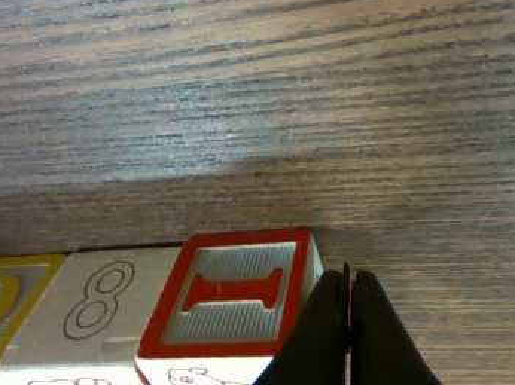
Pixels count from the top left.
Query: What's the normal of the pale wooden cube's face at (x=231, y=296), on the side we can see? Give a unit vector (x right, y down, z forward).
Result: [-0.28, -0.71, -0.65]
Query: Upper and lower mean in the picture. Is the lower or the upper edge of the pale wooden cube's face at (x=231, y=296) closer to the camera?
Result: the lower edge
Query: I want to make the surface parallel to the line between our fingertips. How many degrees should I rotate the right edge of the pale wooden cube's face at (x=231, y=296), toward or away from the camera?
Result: turn it away from the camera by 9°
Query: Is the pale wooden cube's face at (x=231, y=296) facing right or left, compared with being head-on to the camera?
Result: left
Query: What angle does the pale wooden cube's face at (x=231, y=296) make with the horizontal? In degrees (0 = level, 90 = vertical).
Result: 87°
